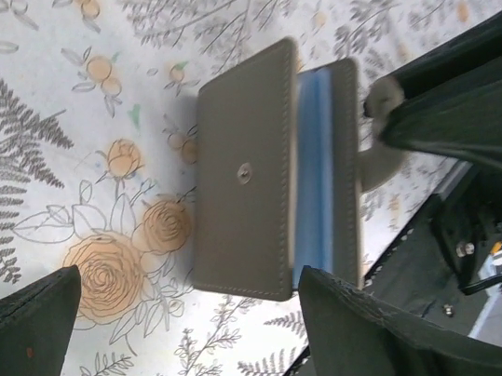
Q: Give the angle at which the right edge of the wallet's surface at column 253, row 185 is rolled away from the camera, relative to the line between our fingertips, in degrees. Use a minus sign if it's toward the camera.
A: -56
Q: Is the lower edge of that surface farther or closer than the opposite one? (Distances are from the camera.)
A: closer
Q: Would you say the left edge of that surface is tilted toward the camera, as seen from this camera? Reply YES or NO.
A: NO
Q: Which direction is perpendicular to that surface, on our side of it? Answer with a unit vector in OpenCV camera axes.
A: x=-0.75, y=-0.13, z=-0.65
